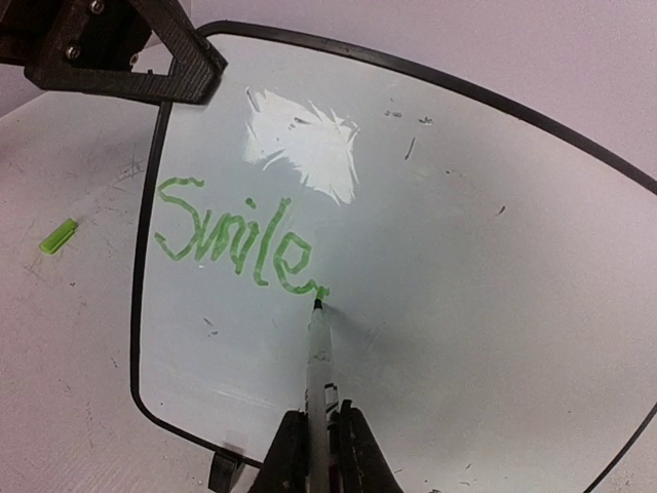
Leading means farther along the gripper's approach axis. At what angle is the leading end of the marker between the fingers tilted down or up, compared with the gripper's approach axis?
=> Down by 4 deg.
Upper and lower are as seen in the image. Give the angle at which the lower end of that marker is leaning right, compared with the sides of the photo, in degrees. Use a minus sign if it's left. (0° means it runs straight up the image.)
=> 0
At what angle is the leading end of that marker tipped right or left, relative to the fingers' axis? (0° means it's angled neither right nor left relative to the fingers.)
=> 0 deg.
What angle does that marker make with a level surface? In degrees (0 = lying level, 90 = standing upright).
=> 26 deg.
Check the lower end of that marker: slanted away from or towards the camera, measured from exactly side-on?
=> Towards.
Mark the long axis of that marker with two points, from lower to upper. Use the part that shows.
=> x=321, y=492 and x=319, y=299
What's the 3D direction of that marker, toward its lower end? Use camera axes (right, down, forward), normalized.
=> x=0.03, y=0.37, z=-0.93
